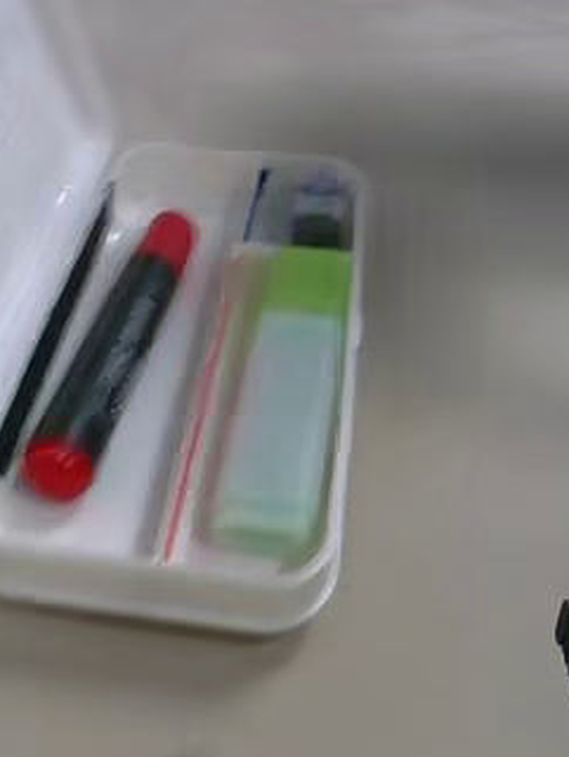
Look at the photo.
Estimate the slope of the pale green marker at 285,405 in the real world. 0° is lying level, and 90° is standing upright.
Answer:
2°.
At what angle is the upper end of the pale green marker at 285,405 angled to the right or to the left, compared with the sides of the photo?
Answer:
Right by 10°.
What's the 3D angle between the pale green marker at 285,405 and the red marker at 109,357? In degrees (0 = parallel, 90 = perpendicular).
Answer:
4°.
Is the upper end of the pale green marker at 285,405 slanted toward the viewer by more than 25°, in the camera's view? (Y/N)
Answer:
N
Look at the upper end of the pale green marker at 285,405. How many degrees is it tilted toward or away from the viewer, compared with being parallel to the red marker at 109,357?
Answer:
Toward by 2°.
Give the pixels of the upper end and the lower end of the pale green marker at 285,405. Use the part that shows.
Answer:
312,246 and 258,555
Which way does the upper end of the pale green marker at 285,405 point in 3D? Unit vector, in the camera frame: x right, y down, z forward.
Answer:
x=0.11, y=-0.64, z=0.76
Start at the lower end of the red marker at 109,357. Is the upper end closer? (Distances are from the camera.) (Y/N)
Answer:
N
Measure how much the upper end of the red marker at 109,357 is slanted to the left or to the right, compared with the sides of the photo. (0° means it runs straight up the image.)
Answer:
Right by 26°.
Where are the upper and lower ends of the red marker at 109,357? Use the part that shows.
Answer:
180,213 and 41,495
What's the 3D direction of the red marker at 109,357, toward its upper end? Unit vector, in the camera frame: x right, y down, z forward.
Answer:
x=0.17, y=-0.60, z=0.78
